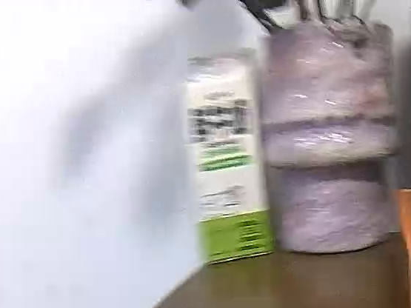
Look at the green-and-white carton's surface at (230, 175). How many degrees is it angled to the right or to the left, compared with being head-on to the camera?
10° to the left
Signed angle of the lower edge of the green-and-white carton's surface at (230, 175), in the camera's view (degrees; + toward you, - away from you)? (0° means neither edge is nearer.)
-6
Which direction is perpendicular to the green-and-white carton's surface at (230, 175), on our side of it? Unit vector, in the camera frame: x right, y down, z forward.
x=-0.21, y=0.06, z=-0.98
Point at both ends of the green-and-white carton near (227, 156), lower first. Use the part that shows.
(241, 258) and (217, 55)
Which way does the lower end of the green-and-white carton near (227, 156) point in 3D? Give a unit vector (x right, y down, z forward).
x=0.17, y=0.99, z=0.02
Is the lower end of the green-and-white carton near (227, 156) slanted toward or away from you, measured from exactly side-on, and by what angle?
2° away from me
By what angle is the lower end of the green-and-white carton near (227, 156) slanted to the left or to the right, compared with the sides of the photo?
6° to the right
